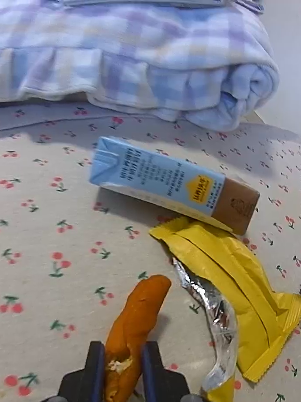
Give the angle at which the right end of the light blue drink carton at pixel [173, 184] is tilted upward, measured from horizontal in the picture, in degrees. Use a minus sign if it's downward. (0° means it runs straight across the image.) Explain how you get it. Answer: Ends: right [252, 216]; left [91, 159]
Result: -20
